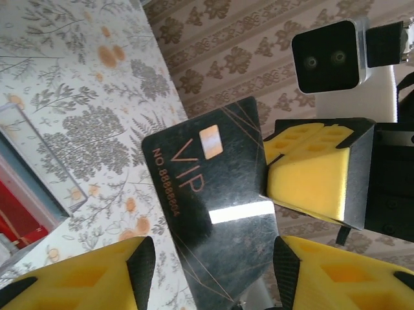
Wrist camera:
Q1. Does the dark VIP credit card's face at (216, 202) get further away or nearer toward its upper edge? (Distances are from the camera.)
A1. Nearer

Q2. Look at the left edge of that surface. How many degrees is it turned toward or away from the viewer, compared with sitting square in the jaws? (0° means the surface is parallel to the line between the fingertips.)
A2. Toward the viewer by 37 deg

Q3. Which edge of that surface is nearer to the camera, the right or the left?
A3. The left edge

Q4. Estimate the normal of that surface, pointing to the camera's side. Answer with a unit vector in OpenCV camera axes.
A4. (0.59, 0.13, -0.80)

